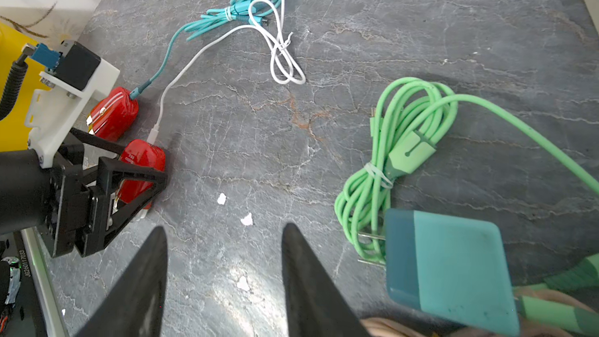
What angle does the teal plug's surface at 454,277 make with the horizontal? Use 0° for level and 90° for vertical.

8°

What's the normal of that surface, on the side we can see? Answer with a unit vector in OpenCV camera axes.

[-0.30, -0.30, -0.90]

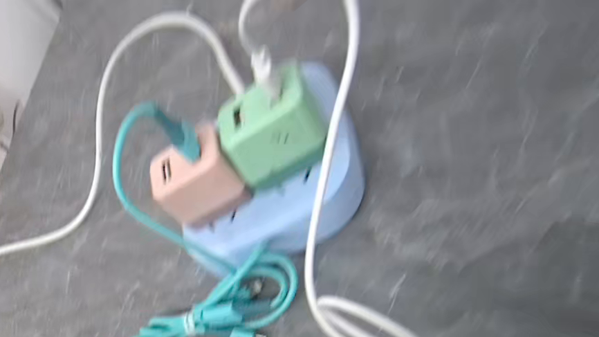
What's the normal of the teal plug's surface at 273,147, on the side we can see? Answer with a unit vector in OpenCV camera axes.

[0.18, 0.70, -0.70]

